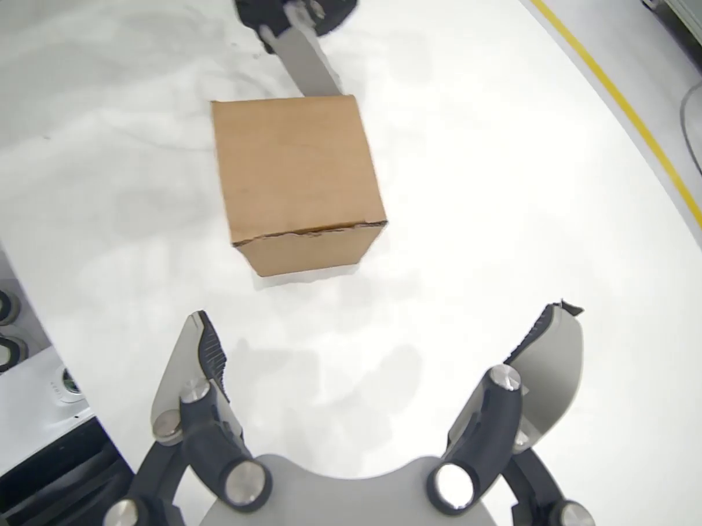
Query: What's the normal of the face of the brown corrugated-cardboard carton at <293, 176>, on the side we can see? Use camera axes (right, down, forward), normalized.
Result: (0.14, -0.28, -0.95)
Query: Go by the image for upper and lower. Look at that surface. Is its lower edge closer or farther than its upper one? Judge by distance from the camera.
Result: closer
